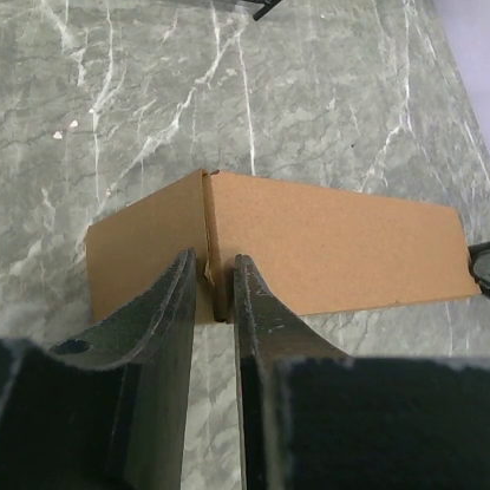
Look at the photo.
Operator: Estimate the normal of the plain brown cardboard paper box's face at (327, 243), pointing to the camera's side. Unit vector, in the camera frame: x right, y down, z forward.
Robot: [0.64, -0.22, -0.73]
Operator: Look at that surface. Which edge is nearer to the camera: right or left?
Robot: left
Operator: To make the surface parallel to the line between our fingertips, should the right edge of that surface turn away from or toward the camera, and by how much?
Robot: turn it toward the camera by 39°
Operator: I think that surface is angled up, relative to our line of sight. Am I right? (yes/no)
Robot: yes
